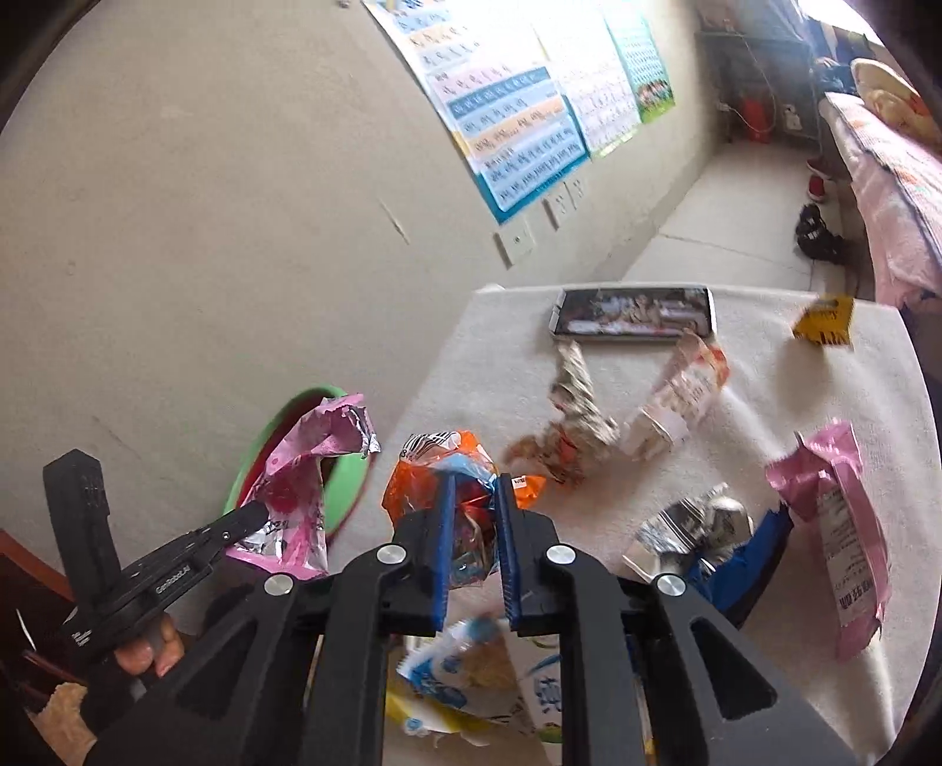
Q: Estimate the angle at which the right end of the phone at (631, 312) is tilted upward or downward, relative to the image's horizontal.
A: 2 deg upward.
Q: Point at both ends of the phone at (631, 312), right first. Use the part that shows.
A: (714, 311) and (548, 316)
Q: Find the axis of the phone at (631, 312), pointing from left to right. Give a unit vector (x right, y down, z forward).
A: x=0.85, y=0.00, z=-0.53
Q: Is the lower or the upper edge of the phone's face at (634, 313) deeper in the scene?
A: The upper edge.
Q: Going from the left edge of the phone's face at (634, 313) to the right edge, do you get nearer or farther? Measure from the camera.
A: Nearer.
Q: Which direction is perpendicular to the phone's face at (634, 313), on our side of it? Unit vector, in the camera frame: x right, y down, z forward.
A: x=-0.43, y=-0.59, z=-0.68
